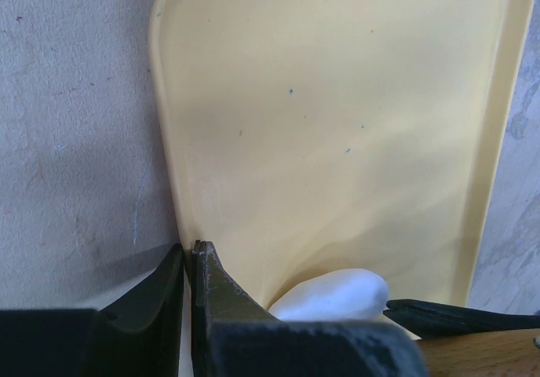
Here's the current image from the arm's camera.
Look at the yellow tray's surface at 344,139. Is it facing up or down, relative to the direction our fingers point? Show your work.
Normal (right, down, forward): (0.57, 0.30, -0.77)
Fingers: (-0.12, -0.74, 0.66)
Result: up
